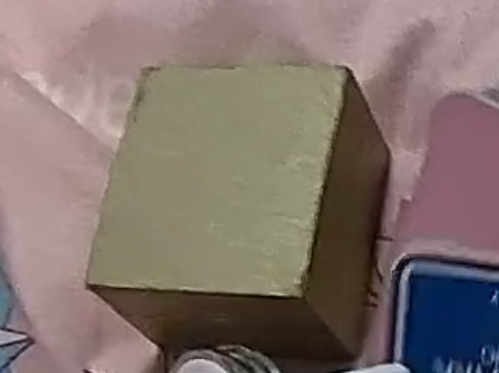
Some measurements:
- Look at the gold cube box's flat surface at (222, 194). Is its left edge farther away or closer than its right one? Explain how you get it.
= Normal (right, down, forward): (-0.35, -0.47, -0.81)
Result: Farther away.
